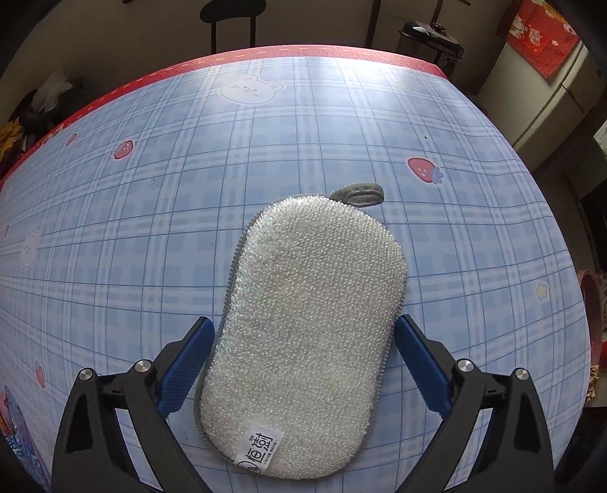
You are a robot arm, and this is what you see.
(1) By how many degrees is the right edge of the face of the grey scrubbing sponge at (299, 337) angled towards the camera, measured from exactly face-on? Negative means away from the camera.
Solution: 0
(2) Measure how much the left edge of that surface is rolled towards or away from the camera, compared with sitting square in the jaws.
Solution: 1 degree towards the camera
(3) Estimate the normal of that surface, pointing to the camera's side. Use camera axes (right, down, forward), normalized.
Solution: [0.03, -0.36, -0.93]
